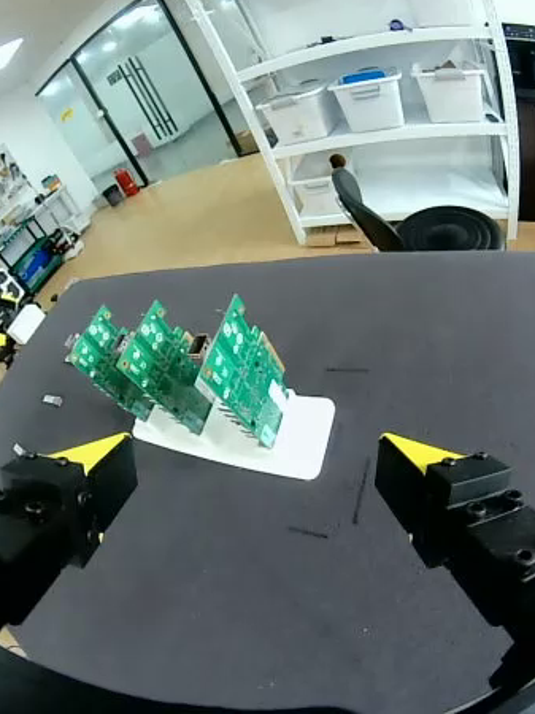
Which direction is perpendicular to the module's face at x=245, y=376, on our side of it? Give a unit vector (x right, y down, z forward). (0.88, 0.02, -0.47)
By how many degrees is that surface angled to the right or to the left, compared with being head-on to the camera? 58 degrees right
